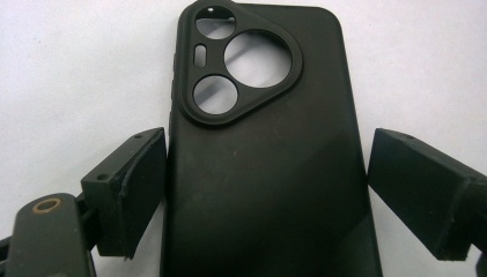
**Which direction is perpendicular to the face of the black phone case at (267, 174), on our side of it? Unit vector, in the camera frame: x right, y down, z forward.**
x=0.06, y=-0.28, z=-0.96

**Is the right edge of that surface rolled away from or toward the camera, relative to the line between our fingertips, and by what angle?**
Away by 3 degrees

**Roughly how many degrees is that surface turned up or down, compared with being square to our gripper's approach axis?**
Up by 35 degrees

